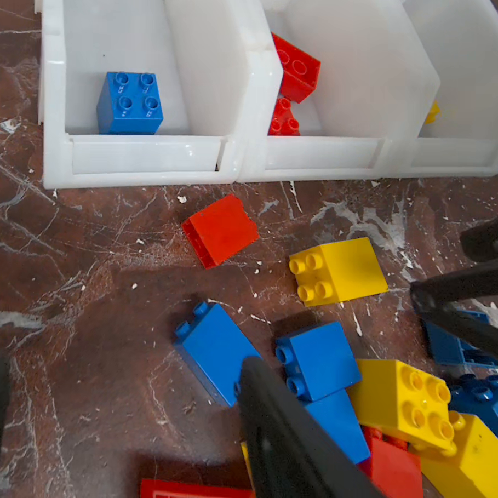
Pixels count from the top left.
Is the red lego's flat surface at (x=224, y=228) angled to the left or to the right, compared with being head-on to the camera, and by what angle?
Right by 29°.
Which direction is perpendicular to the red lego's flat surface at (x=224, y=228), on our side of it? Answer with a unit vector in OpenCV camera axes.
x=0.51, y=-0.24, z=-0.82
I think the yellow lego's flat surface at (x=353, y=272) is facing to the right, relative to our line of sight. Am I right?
Yes.
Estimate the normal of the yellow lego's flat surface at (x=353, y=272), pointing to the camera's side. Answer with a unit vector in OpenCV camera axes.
x=0.51, y=-0.23, z=-0.83
